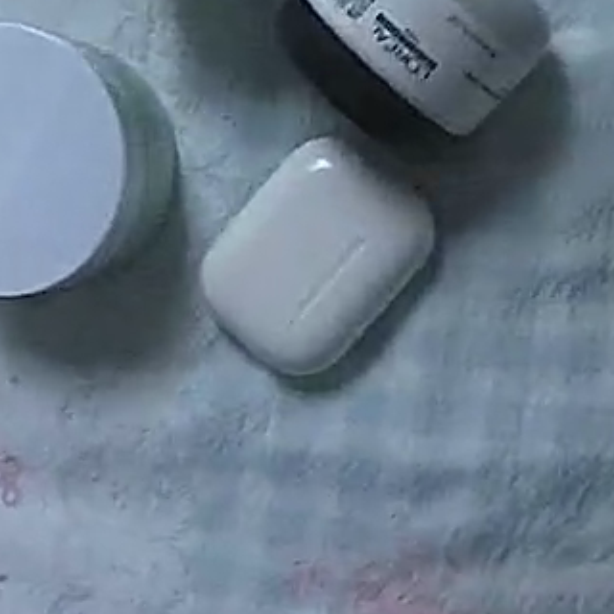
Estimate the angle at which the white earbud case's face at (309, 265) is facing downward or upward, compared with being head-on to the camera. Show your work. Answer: Normal (right, down, forward): x=-0.18, y=0.13, z=-0.98
Result: down by 5°
